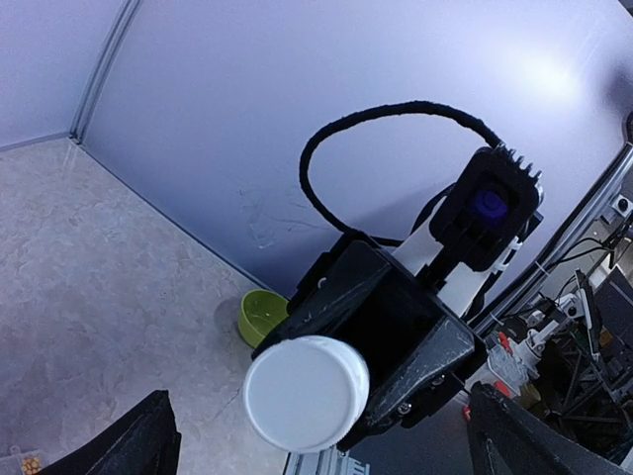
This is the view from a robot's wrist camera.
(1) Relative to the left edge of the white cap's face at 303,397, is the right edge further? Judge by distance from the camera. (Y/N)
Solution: N
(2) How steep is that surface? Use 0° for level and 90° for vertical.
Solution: 62°.
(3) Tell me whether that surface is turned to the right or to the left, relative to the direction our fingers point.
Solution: Left.
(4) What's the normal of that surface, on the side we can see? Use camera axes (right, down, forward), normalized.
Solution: [-0.19, -0.31, -0.93]
